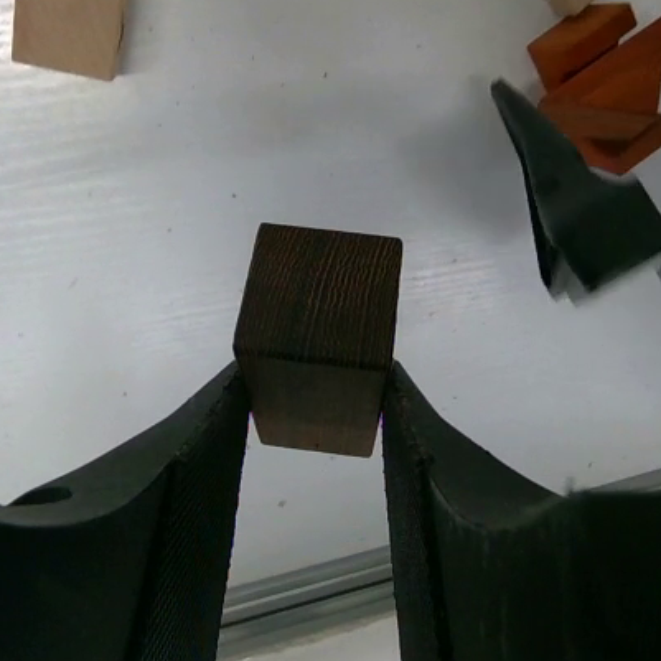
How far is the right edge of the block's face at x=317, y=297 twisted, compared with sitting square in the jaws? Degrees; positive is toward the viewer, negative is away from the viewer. 0
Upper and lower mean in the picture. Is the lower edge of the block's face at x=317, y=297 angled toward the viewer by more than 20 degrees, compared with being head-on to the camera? yep
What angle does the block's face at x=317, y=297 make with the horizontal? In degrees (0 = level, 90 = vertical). 54 degrees
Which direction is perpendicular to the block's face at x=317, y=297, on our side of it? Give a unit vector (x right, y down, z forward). x=-0.01, y=-0.46, z=-0.89
